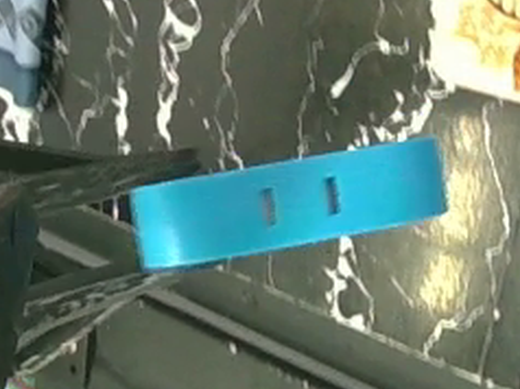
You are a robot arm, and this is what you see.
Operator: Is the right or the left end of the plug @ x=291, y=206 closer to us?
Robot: left
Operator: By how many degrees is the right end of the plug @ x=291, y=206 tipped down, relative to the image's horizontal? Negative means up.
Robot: -12
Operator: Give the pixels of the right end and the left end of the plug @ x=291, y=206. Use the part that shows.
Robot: x=447, y=173 and x=134, y=238
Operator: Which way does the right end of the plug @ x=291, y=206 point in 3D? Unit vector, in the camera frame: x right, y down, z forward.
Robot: [0.97, -0.19, 0.11]
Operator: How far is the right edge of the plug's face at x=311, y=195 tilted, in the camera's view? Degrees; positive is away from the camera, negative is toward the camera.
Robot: 12
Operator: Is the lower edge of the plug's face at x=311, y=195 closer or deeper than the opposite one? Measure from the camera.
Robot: deeper
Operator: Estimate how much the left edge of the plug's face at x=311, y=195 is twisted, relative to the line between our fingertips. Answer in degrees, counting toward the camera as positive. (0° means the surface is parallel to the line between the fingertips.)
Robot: 11
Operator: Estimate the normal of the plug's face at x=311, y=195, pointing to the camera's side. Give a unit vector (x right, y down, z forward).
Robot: [0.15, 0.15, -0.98]
